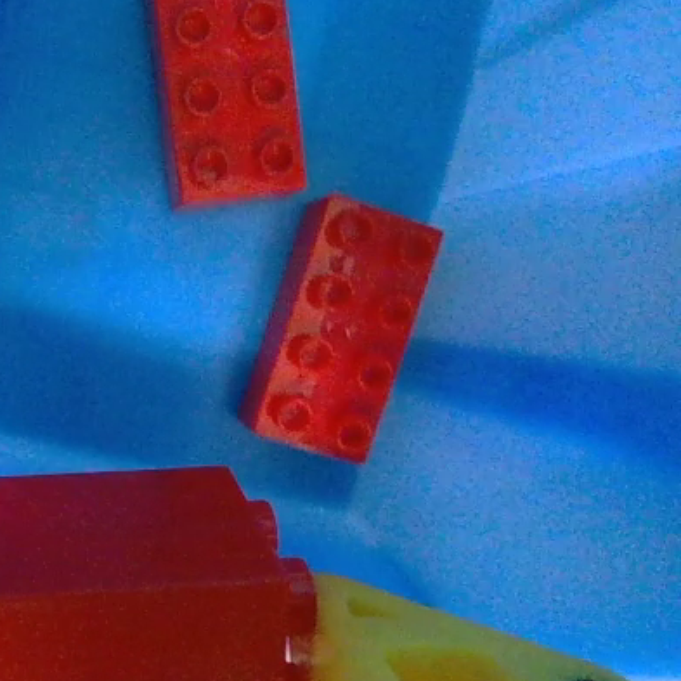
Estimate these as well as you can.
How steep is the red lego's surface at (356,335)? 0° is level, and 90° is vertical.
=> 3°
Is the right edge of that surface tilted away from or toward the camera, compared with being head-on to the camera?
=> away from the camera
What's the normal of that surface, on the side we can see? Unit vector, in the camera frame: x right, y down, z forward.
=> [0.29, 0.07, -0.95]
